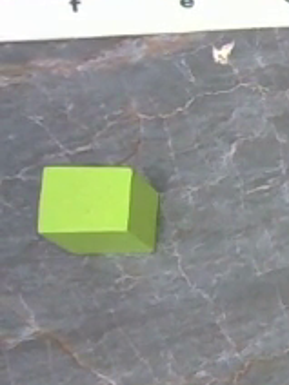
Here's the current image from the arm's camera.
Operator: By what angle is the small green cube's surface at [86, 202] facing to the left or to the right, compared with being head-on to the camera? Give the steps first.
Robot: Normal (right, down, forward): x=-0.34, y=-0.31, z=-0.89
Result: Left by 23 degrees.
